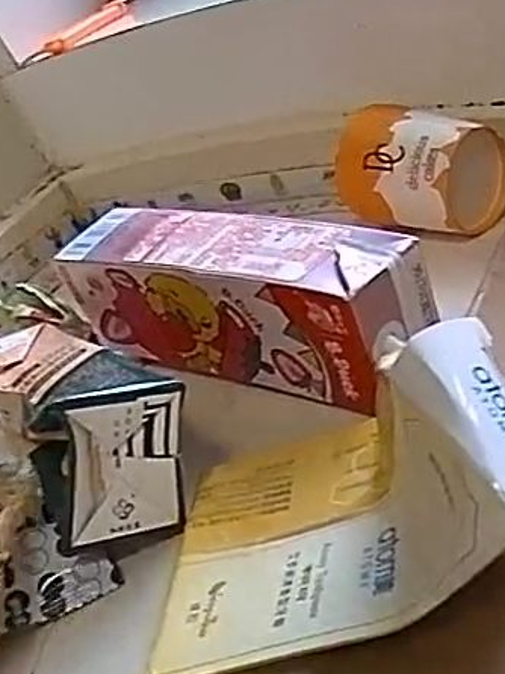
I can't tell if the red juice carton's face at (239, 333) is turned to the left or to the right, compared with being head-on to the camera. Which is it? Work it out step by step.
Normal (right, down, forward): (-0.62, 0.59, -0.52)
Result: To the left
